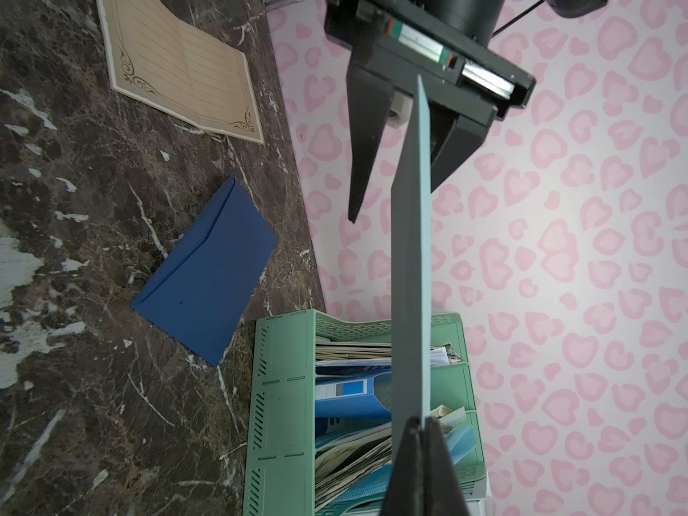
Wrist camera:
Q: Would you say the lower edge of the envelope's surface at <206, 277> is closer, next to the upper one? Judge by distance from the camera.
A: Yes
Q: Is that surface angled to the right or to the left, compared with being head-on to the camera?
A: To the right
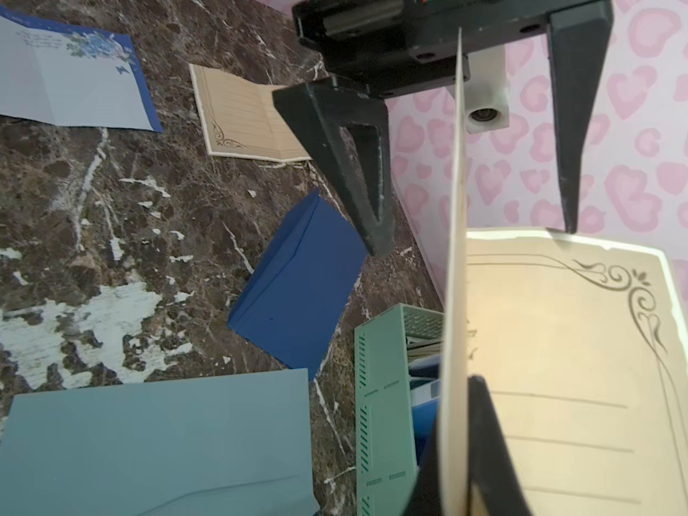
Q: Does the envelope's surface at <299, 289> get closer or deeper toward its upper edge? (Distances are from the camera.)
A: Deeper
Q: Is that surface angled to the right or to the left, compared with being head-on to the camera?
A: To the right
